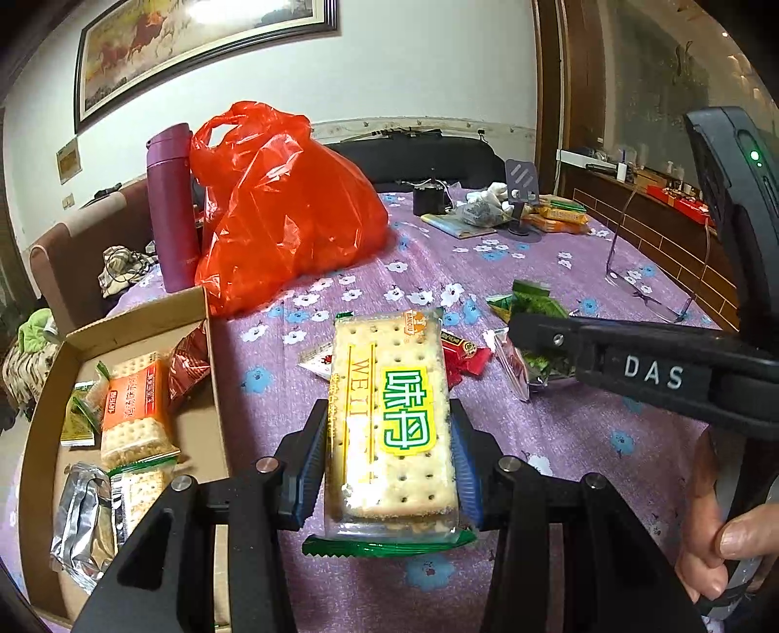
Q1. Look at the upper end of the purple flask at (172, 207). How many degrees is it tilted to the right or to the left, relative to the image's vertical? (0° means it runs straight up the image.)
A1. Left by 4 deg

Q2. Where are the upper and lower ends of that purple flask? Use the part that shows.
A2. (171, 124) and (183, 290)

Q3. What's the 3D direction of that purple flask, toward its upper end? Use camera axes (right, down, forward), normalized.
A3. x=0.04, y=-0.91, z=-0.42

